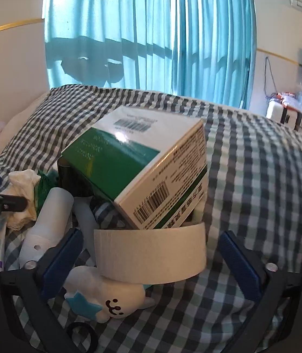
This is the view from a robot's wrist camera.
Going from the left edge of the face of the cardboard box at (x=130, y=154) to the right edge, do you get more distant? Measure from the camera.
nope
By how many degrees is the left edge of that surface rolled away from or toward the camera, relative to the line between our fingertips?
17° away from the camera
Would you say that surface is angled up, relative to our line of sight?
yep
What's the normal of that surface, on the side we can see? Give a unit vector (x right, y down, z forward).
[-0.29, -0.57, -0.77]
